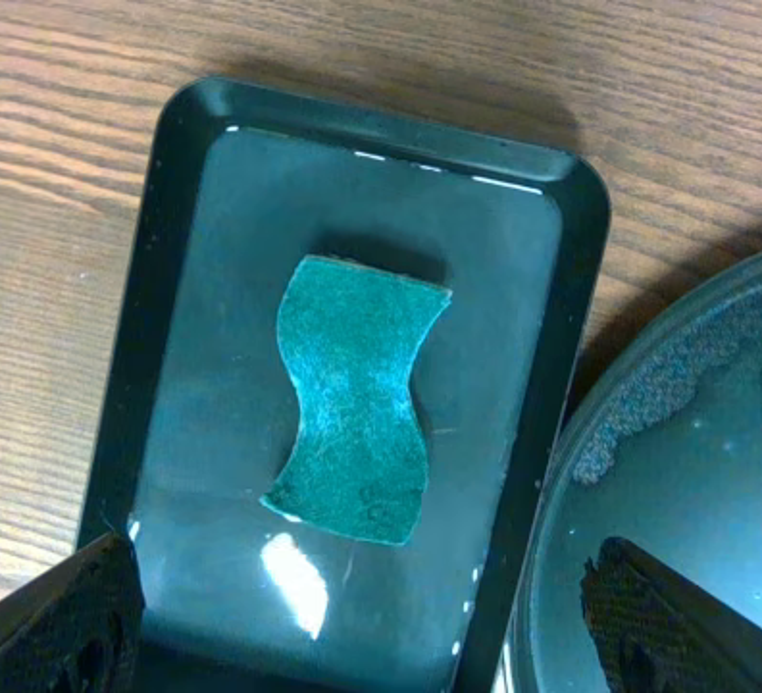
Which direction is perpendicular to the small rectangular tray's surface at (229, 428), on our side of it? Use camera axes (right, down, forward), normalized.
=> (-0.02, 0.06, -1.00)
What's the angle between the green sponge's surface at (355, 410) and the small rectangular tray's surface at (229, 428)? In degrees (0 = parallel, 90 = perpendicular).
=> 5 degrees
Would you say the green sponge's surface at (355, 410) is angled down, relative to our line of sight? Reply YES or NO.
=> YES
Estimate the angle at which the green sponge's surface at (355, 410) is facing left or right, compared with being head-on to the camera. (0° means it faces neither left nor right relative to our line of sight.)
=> 5 degrees left
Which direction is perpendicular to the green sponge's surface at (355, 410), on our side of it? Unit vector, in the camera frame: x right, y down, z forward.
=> (-0.04, 0.15, -0.99)
